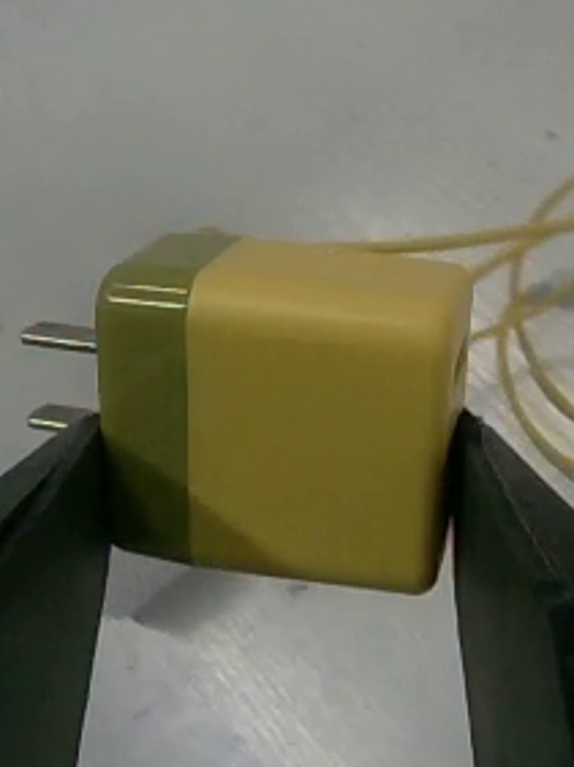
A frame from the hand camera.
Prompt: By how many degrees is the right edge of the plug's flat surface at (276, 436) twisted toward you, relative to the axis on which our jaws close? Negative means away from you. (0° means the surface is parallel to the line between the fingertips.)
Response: 10

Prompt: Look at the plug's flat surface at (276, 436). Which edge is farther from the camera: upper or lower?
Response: Lower

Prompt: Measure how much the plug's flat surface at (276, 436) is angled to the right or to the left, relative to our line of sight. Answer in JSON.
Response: {"direction": "left", "degrees": 13}

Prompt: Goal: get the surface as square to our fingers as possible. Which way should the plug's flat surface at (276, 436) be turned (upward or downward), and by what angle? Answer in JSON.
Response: {"turn": "down", "degrees": 34}

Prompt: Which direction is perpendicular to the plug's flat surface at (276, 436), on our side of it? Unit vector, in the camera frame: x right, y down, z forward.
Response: x=-0.21, y=0.34, z=-0.92

